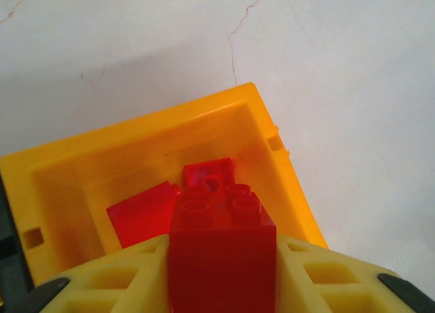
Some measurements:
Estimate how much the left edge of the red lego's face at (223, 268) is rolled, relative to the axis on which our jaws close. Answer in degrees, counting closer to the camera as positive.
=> 5
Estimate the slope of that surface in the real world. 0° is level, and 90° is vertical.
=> 24°
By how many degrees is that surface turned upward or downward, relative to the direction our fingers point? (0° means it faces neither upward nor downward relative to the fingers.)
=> Up by 15°
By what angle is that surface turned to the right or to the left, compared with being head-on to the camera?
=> Right by 7°
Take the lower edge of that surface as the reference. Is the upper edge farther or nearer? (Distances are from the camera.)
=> Nearer
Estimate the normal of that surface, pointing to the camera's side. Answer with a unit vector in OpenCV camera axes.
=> x=0.08, y=0.21, z=-0.97
